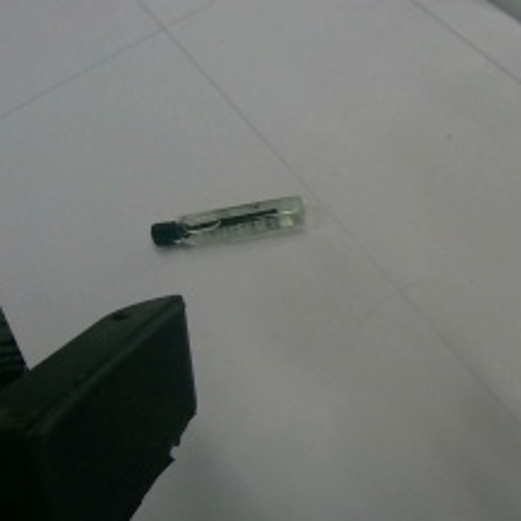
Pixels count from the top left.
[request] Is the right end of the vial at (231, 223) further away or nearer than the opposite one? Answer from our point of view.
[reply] nearer
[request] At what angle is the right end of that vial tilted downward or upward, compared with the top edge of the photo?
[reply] 10 degrees upward
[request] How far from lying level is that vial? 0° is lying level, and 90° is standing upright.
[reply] 2 degrees
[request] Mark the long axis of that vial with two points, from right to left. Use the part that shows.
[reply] (304, 210) and (152, 237)
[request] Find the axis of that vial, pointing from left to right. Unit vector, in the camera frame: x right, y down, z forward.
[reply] [0.96, -0.19, -0.20]
